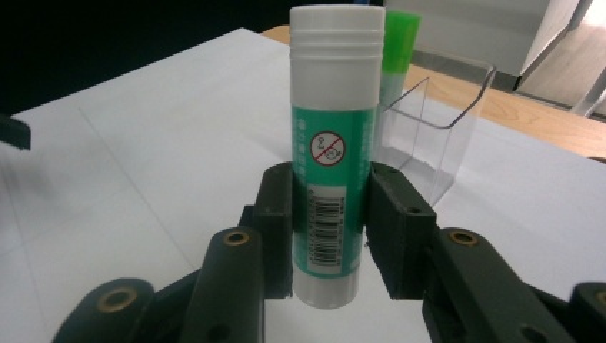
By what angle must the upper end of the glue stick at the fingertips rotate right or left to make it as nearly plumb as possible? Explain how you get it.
Ends: upper (339, 5); lower (327, 308)
Axis, lower to upper (right, down, forward): x=0.00, y=-0.93, z=-0.36
Up: x=-0.08, y=-0.71, z=-0.70
Result: Turn it left by 4 degrees.
